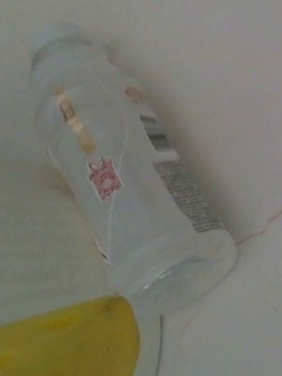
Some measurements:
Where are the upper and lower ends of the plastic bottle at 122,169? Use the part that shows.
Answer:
48,27 and 193,300
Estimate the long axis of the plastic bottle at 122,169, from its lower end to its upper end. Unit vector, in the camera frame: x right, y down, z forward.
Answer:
(-0.40, -0.78, 0.48)
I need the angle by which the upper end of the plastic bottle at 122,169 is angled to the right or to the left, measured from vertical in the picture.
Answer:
28 degrees left.
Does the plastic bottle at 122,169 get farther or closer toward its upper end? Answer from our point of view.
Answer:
Farther.
